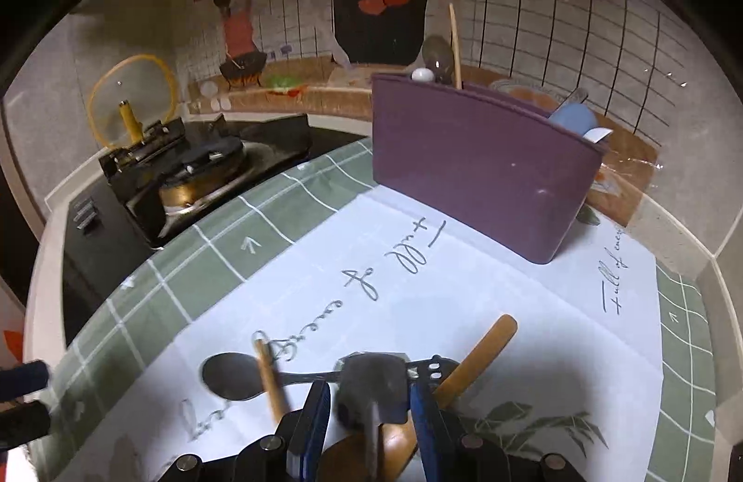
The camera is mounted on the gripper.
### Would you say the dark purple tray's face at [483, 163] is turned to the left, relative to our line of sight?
Yes.

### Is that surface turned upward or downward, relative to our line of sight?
Down.

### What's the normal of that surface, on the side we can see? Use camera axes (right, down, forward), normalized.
[-0.66, 0.47, -0.59]

